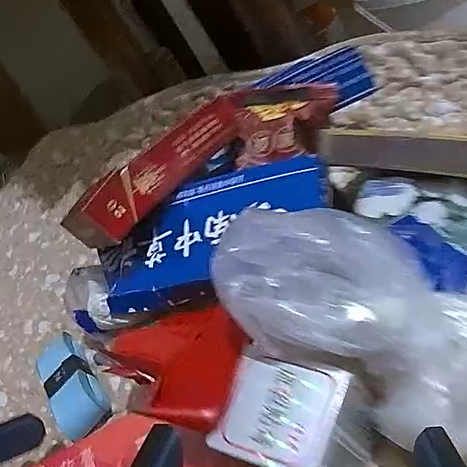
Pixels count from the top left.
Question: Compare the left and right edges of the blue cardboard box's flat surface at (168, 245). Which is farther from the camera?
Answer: Left.

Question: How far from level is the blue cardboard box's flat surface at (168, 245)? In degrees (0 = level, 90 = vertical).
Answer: 16°.

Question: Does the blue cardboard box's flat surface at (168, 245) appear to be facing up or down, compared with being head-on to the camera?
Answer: Up.

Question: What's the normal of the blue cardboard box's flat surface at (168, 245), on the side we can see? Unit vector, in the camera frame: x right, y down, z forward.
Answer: [-0.48, -0.42, -0.77]

